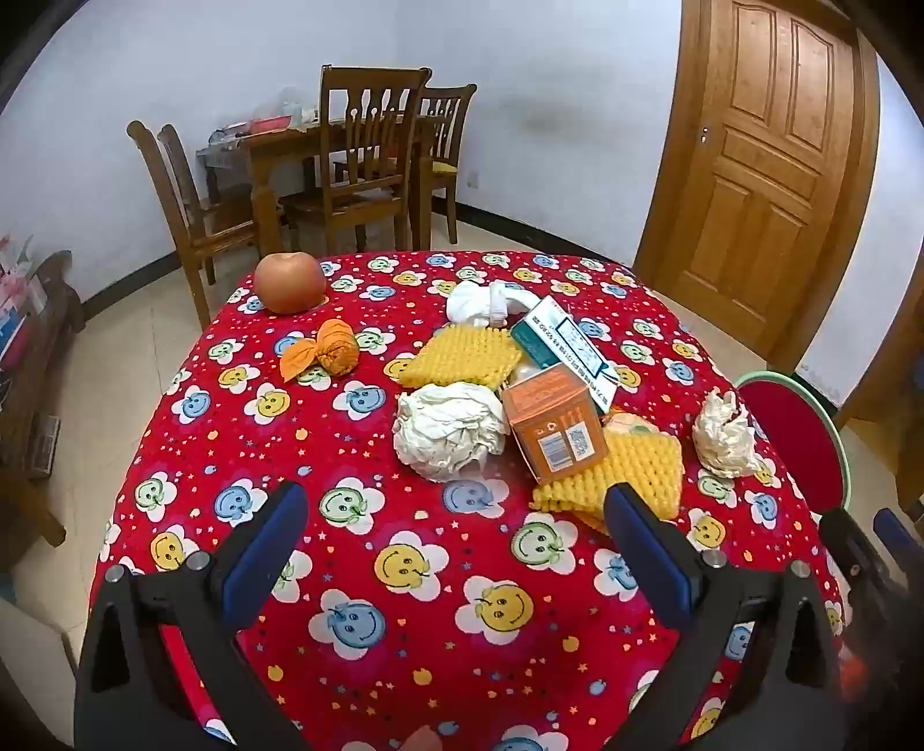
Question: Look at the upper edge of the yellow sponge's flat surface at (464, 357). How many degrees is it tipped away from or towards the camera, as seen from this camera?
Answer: away by 58 deg

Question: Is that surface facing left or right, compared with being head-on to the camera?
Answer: left

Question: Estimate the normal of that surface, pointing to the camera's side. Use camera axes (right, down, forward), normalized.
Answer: (-0.13, -0.81, -0.57)

